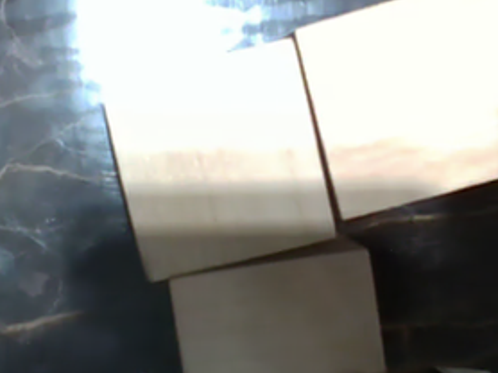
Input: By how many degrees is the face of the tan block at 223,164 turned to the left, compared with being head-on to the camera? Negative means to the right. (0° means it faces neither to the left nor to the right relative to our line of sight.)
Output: -6
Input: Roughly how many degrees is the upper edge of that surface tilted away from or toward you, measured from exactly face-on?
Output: 2 degrees toward me
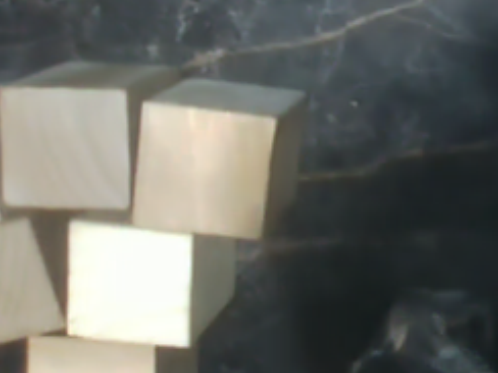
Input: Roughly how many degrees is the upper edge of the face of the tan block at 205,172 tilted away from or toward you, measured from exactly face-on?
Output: 16 degrees toward me
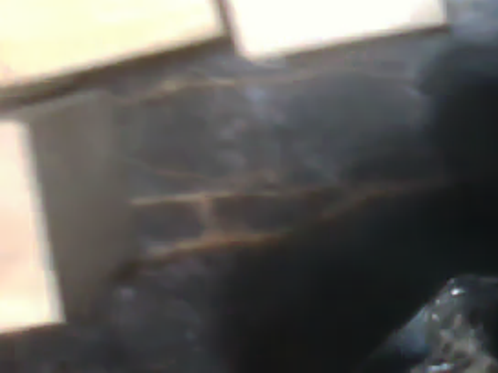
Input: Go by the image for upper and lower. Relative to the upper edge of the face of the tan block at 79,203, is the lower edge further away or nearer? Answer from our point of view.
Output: Nearer
